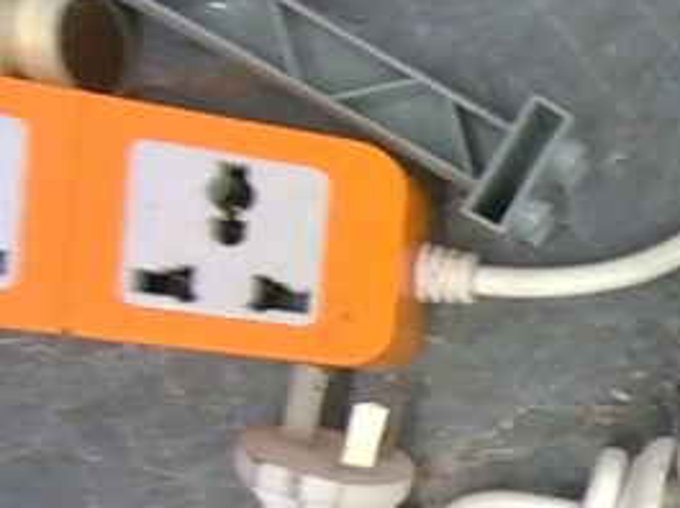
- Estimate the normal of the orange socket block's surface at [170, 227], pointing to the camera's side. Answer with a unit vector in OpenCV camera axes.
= (-0.20, -0.12, -0.97)
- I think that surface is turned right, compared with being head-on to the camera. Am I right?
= No.
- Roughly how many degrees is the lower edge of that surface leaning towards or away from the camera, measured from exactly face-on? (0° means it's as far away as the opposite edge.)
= Towards the camera by 8 deg.
